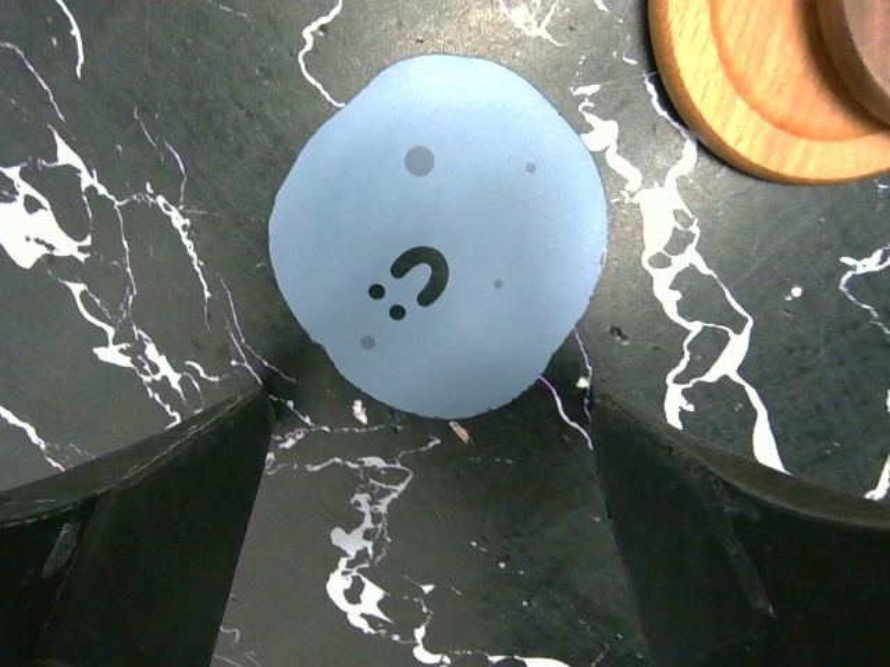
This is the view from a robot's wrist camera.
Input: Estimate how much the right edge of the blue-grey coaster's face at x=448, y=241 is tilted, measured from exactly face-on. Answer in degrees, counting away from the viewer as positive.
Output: 3
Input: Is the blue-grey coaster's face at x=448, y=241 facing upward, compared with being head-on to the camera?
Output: no
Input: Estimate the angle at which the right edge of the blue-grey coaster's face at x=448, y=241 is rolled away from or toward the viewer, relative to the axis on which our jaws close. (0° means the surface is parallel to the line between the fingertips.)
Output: away by 2°
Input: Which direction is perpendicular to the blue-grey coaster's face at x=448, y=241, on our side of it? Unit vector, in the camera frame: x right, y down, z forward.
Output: [0.04, 0.31, -0.95]
